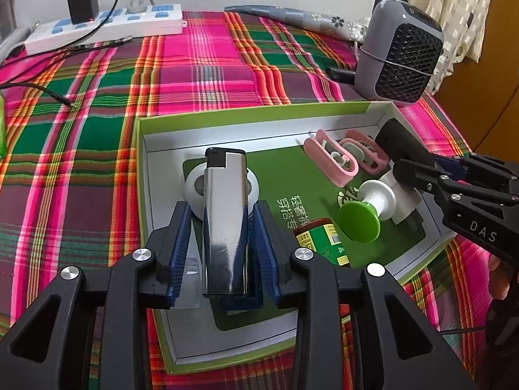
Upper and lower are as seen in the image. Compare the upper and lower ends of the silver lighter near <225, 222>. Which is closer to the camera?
The lower end
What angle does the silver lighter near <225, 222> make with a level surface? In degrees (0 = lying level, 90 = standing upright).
13°
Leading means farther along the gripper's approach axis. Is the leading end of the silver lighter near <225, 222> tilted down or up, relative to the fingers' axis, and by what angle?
47° up
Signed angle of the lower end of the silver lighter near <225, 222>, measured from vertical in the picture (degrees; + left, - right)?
-1
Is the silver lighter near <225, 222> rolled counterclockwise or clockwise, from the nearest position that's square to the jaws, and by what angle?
0°
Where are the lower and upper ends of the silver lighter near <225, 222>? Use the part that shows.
<226, 296> and <224, 147>
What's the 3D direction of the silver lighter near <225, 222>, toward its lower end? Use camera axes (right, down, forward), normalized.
x=0.07, y=0.96, z=-0.27
